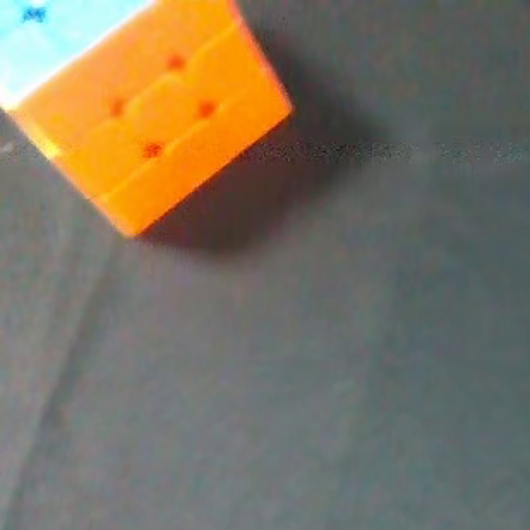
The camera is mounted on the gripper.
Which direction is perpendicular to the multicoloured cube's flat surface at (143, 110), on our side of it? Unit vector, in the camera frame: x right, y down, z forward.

(0.58, 0.54, -0.60)

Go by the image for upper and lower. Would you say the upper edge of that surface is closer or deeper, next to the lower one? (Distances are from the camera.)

closer

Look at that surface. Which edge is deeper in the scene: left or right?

the right edge

